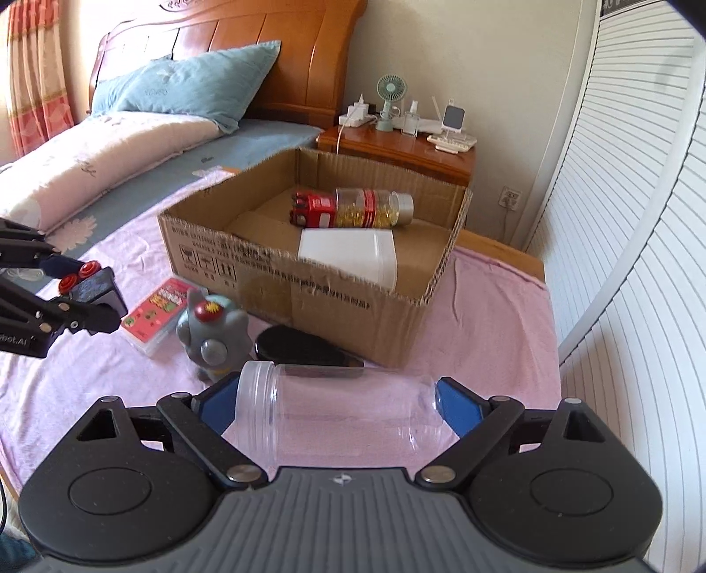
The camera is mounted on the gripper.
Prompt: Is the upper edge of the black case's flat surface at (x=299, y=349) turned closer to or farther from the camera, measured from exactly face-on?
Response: Farther from the camera.

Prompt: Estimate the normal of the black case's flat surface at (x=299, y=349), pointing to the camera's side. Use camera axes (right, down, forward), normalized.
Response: x=0.10, y=-0.73, z=-0.67

